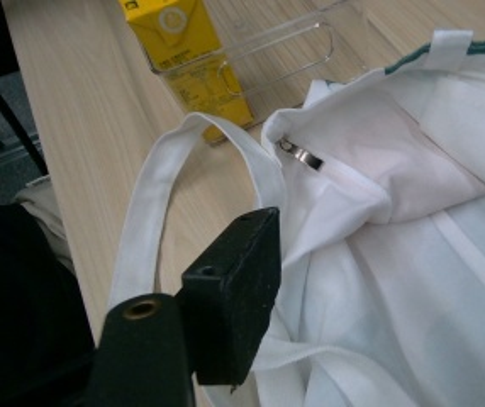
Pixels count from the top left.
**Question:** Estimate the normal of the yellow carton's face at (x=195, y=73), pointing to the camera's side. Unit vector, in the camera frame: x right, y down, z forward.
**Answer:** x=0.37, y=0.72, z=-0.59

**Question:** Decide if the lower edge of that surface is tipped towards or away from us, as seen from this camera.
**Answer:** away from us

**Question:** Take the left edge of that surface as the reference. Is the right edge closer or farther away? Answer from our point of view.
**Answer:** farther away

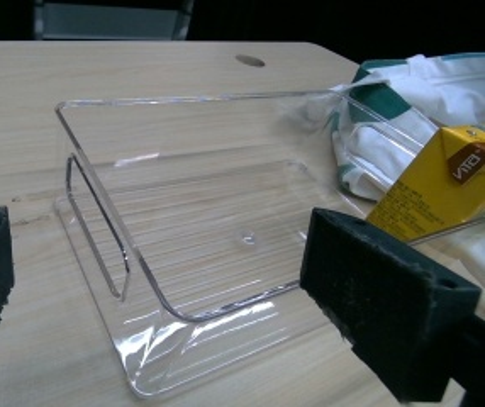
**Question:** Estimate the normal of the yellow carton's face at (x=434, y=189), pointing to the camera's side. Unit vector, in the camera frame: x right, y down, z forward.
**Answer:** x=-0.74, y=0.29, z=-0.61

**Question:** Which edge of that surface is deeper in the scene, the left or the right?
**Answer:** the left edge

